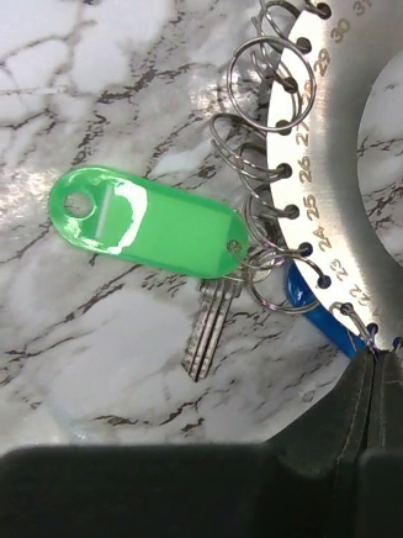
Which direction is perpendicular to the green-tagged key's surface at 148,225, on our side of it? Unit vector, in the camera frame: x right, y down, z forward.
x=0.02, y=0.11, z=-0.99
